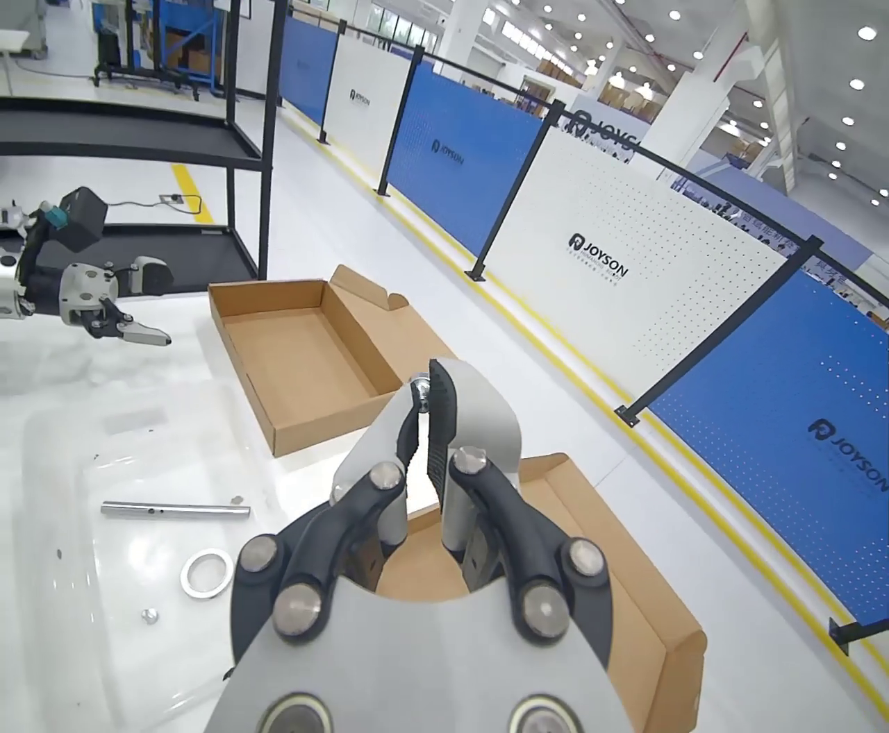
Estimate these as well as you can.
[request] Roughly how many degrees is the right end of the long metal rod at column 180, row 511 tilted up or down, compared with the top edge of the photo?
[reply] 2° down
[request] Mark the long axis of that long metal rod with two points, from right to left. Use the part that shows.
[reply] column 250, row 512 and column 100, row 508
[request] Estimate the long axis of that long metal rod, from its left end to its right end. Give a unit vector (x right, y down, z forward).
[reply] [0.92, 0.14, 0.36]
